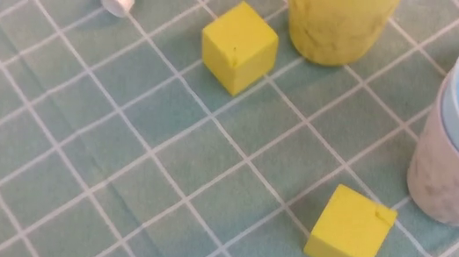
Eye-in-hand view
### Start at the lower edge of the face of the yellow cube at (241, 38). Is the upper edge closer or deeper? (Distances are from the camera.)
Deeper.

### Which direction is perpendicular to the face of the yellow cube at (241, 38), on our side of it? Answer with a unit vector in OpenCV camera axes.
x=0.01, y=-0.48, z=-0.88

